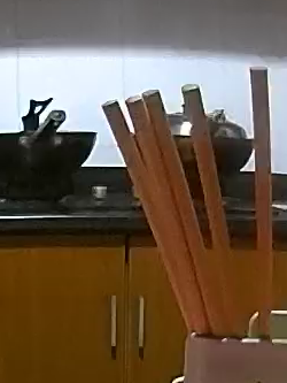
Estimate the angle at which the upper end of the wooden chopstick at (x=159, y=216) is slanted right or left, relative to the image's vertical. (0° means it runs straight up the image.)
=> 22° left.
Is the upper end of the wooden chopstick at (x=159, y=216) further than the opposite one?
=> No.
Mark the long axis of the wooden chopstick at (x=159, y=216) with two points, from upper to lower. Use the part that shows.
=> (x=110, y=101) and (x=203, y=334)
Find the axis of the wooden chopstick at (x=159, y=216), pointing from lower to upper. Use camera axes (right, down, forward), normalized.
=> [-0.35, -0.89, -0.28]
